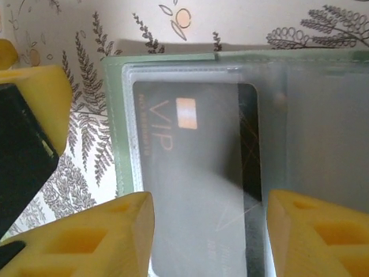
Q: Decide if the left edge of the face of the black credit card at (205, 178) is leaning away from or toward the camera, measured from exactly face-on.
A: away from the camera
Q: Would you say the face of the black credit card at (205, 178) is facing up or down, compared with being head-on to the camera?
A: down
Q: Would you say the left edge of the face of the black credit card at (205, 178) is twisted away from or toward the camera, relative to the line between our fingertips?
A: away from the camera
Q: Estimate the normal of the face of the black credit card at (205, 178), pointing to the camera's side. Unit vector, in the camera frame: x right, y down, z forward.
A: x=-0.64, y=0.29, z=-0.71
